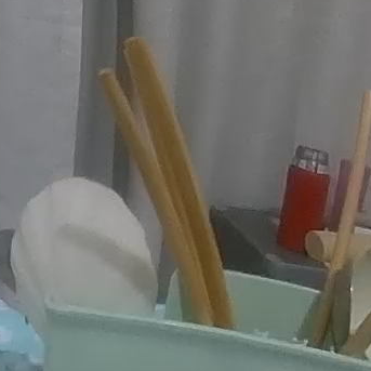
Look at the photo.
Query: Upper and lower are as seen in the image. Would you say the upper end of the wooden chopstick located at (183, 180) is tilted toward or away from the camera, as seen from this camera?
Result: Toward the camera
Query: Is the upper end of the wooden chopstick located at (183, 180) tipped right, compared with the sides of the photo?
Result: No
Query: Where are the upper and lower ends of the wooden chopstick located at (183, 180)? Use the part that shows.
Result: (128, 38) and (226, 328)
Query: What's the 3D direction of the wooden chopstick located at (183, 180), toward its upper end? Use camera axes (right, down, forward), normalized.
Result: [-0.27, -0.93, -0.26]
